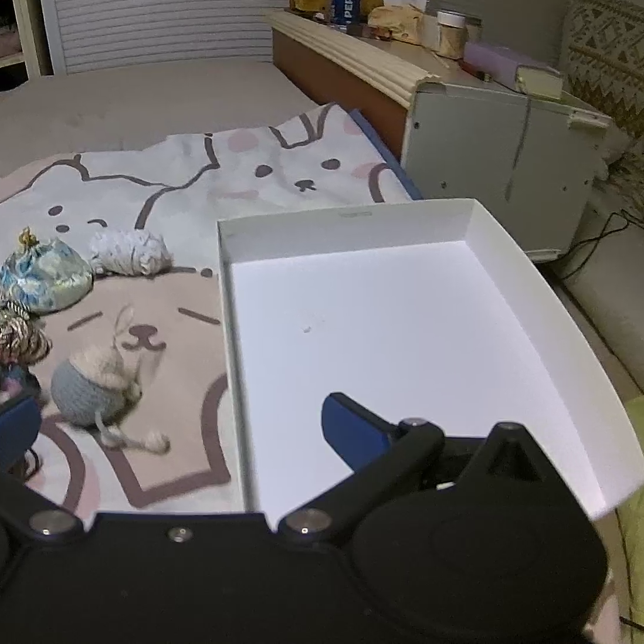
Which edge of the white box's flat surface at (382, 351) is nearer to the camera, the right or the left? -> left
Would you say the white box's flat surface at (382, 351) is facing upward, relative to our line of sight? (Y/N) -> Y
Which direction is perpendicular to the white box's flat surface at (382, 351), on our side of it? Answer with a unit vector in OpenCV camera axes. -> x=0.10, y=-0.68, z=-0.73
